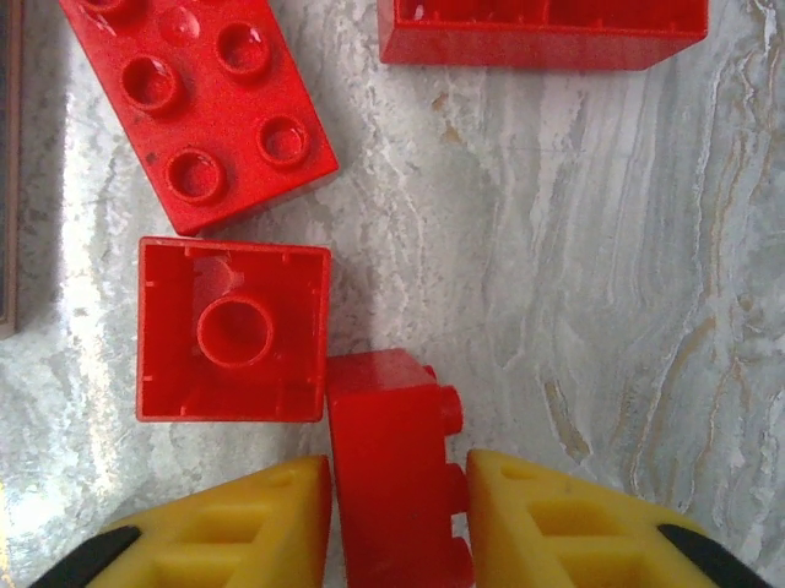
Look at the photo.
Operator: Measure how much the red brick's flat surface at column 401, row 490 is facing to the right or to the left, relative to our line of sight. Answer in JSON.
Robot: {"direction": "right", "degrees": 10}
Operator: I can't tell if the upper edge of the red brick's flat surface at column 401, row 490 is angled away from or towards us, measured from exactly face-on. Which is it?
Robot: Towards.
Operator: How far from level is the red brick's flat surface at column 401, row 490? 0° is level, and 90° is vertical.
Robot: 3 degrees.
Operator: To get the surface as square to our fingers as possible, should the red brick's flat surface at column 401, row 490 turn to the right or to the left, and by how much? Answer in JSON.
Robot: {"turn": "left", "degrees": 9}
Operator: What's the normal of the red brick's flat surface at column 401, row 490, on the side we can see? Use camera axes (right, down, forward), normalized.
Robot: x=0.14, y=0.08, z=-0.99
